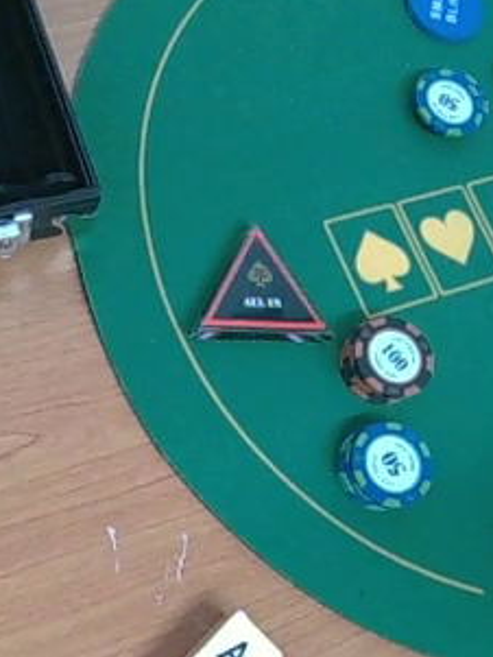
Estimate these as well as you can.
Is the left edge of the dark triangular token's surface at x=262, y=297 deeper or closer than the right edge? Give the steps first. Normal (right, down, forward): [0.29, -0.40, -0.87]
Result: Closer.
